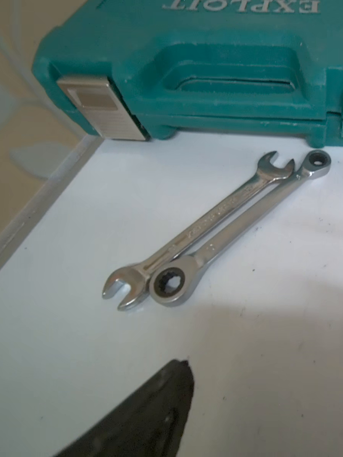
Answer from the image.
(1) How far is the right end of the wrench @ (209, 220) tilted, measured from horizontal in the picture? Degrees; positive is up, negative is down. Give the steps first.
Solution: Ends: right (290, 156); left (107, 301)
Result: 39
